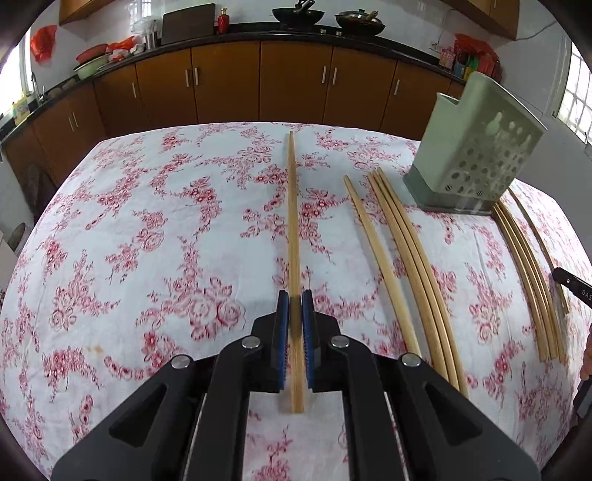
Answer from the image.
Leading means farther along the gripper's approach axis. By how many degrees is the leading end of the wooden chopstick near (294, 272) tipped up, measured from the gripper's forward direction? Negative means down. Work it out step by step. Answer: Ends: upper (291, 131); lower (298, 412)
Axis, lower to upper (right, down, forward): [-0.03, -0.79, 0.61]
Fingers: [-0.01, -0.27, 0.96]
Result: 37
